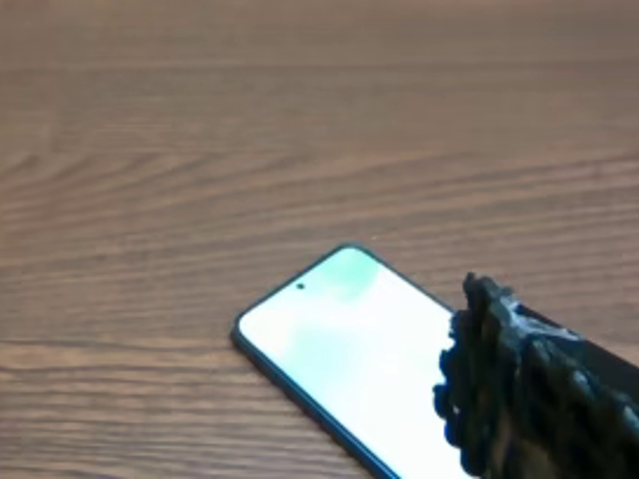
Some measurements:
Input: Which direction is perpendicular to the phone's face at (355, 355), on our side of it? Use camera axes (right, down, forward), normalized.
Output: [0.14, -0.71, -0.69]
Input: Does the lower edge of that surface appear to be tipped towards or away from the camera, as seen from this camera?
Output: towards
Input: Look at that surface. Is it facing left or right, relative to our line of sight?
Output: right
